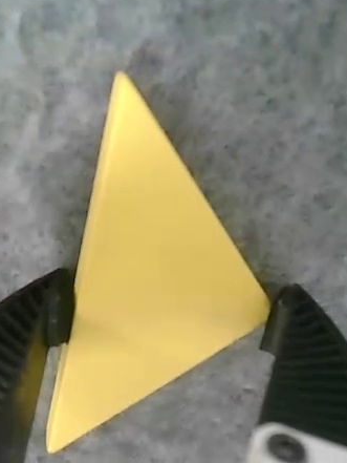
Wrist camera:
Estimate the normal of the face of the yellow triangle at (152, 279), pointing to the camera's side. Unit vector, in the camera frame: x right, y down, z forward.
[0.21, 0.47, -0.86]
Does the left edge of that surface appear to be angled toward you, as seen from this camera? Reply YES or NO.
YES
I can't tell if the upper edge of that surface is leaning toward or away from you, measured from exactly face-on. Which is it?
toward me
